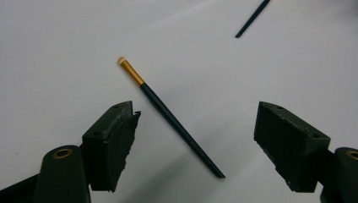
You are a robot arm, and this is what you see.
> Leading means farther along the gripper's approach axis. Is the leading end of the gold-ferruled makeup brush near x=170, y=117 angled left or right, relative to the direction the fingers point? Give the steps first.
Ends: upper x=119, y=58; lower x=222, y=179
Axis, lower to upper (right, down, forward): [-0.64, -0.70, 0.33]
Fingers: [0.00, -0.30, 0.95]
Result: left
